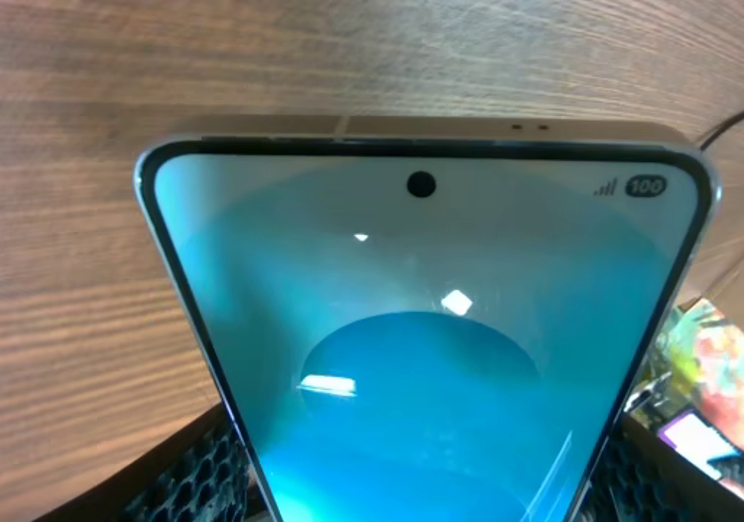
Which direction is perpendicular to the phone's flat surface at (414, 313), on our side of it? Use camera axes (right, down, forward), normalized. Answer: [-0.12, 0.53, -0.84]
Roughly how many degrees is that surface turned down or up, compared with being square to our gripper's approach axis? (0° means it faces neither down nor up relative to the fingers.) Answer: 6 degrees down
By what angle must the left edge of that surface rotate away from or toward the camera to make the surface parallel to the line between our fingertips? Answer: Turn it 2 degrees toward the camera
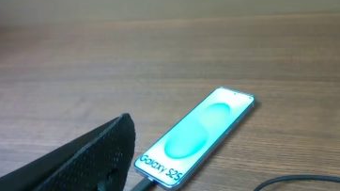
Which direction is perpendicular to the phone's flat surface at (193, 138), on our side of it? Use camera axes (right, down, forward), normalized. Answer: [-0.31, -0.80, -0.52]
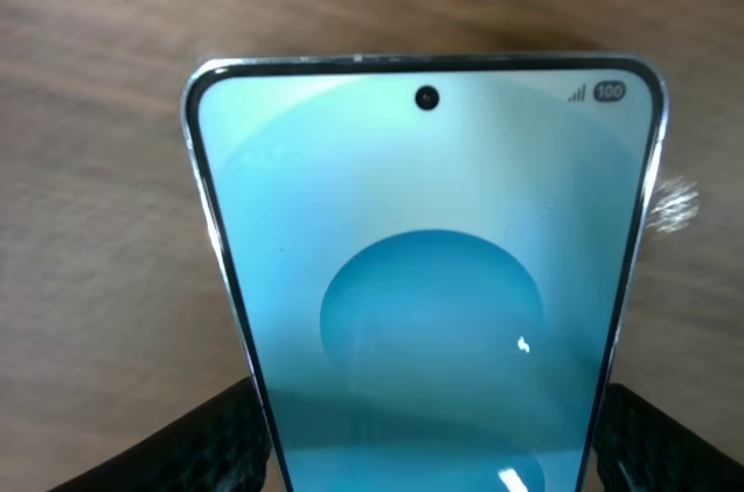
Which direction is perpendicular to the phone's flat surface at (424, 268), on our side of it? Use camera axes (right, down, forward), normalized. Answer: [-0.08, 0.39, -0.92]
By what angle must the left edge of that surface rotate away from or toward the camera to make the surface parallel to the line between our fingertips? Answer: Turn it 3 degrees away from the camera
